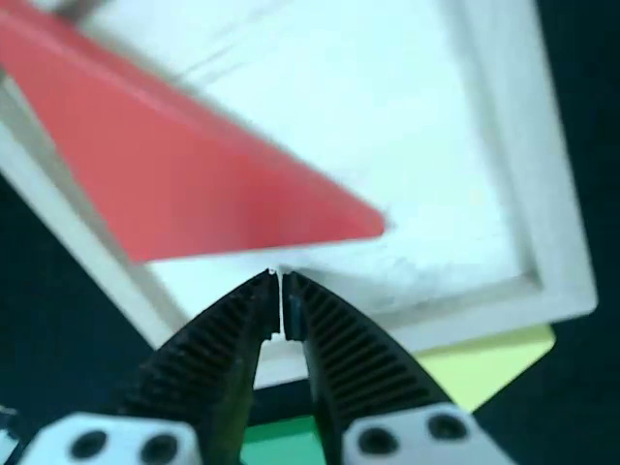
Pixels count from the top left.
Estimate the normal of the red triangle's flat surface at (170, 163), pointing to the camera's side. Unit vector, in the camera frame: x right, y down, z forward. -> [-0.09, 0.58, -0.81]
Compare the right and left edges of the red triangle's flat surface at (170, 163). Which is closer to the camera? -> The right edge.
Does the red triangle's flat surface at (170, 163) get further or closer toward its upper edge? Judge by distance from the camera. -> Closer.
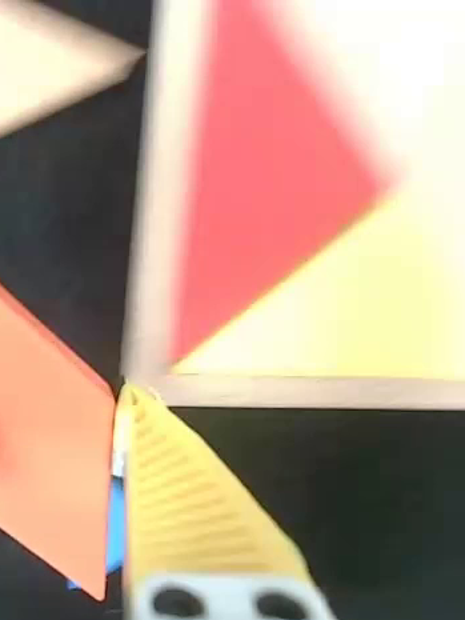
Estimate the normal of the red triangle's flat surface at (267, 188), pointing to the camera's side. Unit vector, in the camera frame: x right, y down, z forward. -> [0.35, 0.40, -0.85]
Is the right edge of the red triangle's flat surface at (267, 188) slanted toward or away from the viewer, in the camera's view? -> Away from the viewer.
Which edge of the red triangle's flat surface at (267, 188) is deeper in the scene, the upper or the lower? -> The lower edge.
